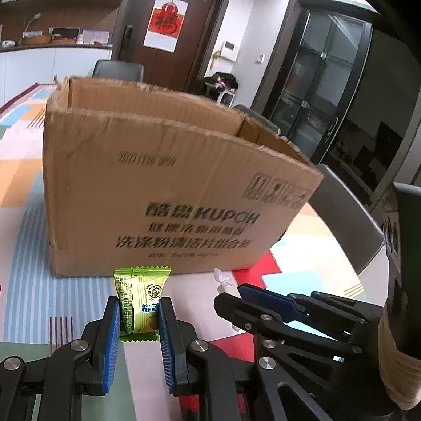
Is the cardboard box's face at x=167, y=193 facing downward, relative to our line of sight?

yes

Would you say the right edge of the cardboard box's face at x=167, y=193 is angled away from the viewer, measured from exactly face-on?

yes

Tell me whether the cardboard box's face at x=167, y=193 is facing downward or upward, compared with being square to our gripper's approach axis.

down

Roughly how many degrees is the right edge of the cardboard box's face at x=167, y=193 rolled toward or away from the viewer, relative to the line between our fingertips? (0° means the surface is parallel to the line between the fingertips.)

away by 9°

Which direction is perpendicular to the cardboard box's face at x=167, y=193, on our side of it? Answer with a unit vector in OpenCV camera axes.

(0.37, 0.67, -0.64)

